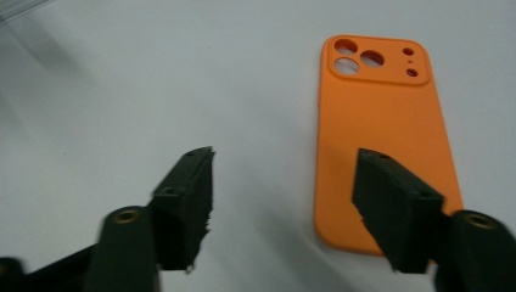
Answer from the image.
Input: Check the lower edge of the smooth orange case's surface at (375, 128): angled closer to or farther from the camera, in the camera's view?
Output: Closer.
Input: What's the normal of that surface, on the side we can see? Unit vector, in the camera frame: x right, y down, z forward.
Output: x=-0.03, y=-0.47, z=-0.88
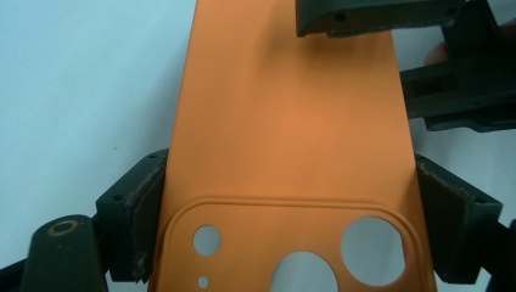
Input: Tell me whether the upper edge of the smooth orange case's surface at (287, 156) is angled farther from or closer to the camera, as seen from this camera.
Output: Farther.
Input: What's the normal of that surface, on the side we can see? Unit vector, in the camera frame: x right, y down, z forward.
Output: x=-0.01, y=-0.32, z=-0.95
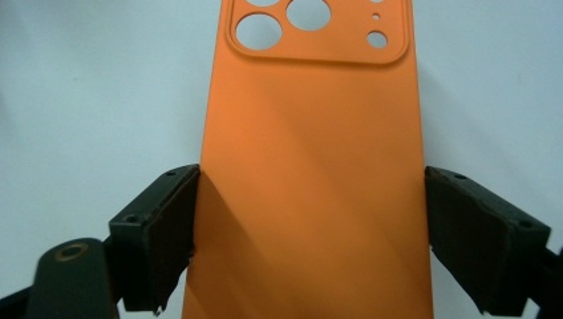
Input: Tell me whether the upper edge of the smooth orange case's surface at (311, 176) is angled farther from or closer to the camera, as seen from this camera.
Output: Farther.
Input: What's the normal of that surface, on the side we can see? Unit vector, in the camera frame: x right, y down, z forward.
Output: x=0.00, y=-0.21, z=-0.98
